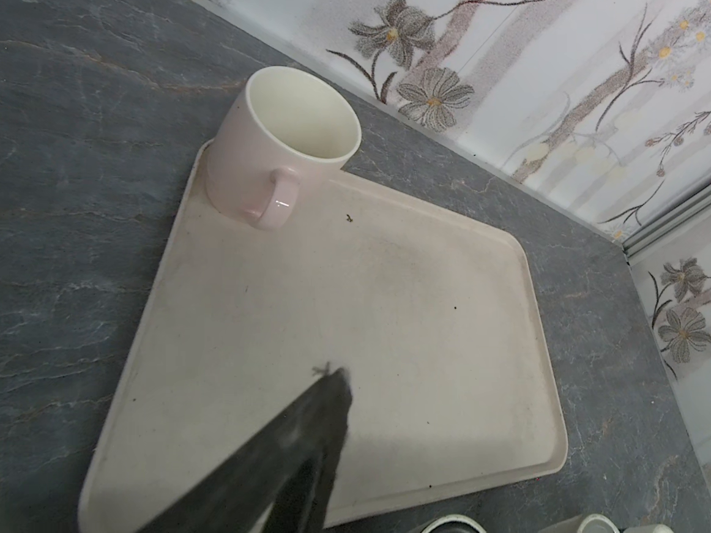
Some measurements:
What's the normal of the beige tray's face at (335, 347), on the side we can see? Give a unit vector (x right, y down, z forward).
(0.49, -0.43, -0.76)
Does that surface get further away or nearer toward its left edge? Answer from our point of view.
Nearer.
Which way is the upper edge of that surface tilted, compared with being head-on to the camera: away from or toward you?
Away.
